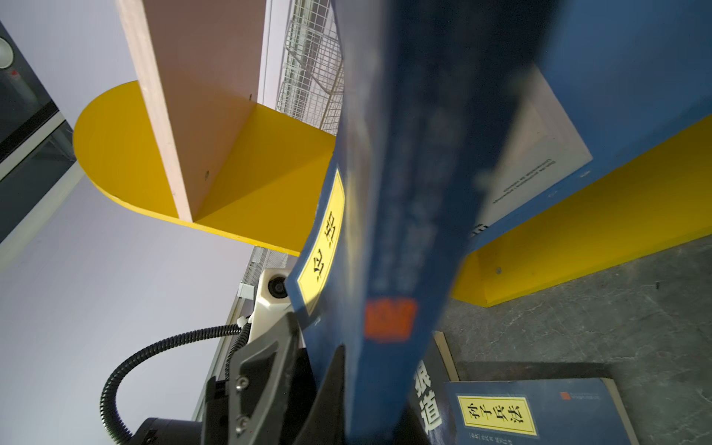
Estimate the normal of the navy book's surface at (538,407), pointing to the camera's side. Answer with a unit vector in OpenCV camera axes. x=-0.88, y=-0.20, z=-0.44
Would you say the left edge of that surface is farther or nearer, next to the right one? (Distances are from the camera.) farther
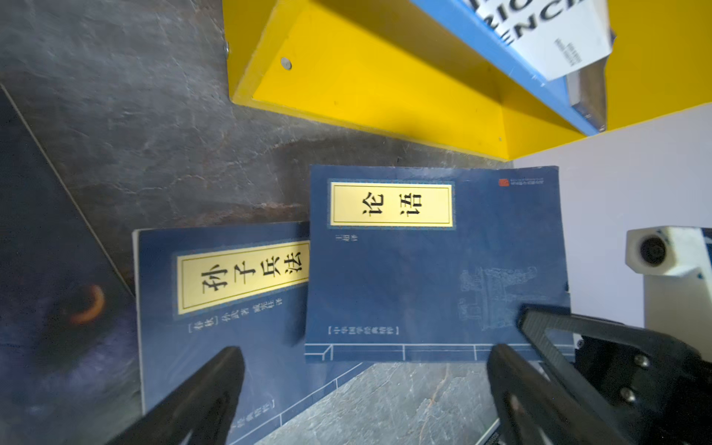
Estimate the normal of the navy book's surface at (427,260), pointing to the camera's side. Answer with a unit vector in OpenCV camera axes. x=0.03, y=-0.14, z=-0.99
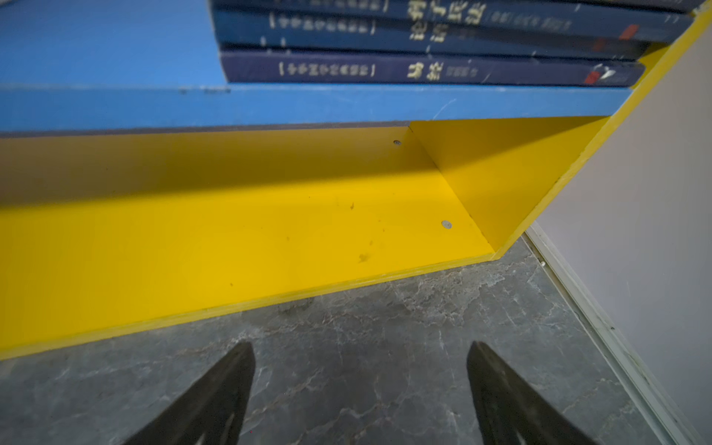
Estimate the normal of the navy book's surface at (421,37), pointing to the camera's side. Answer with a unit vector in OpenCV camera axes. x=0.29, y=0.74, z=-0.60
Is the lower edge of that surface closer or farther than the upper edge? farther
